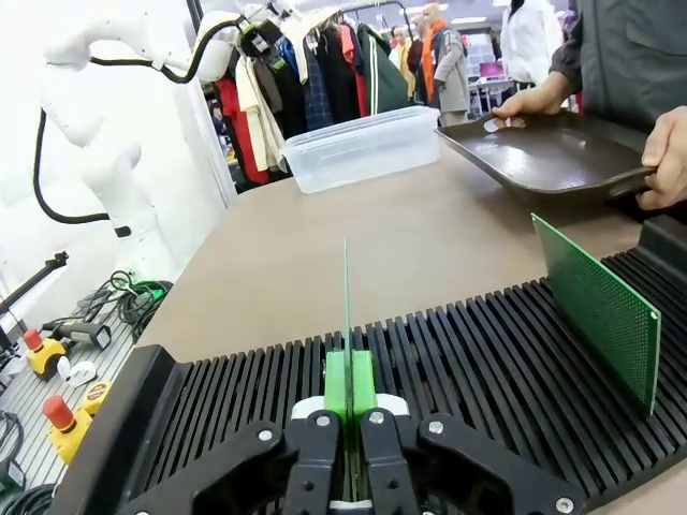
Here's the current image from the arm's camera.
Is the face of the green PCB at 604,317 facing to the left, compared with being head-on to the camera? Yep.
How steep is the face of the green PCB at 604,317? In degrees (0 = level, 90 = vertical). 75°.
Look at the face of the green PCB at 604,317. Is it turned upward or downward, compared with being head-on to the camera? Down.
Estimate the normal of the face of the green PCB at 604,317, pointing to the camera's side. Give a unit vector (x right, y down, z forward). x=-0.88, y=0.44, z=0.17
